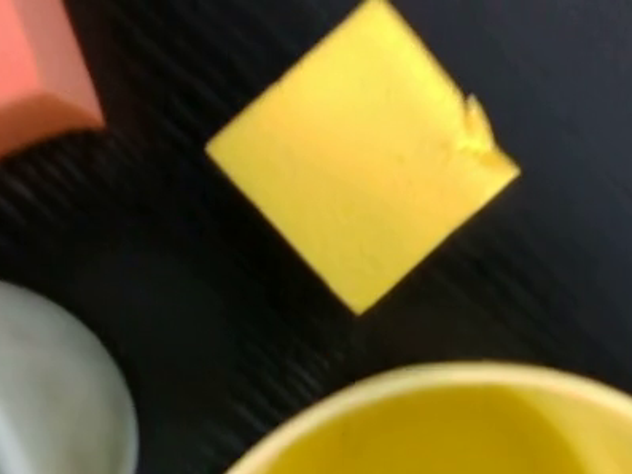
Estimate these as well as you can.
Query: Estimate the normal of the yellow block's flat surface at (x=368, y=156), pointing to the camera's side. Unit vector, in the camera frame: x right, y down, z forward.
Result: (-0.03, 0.00, -1.00)
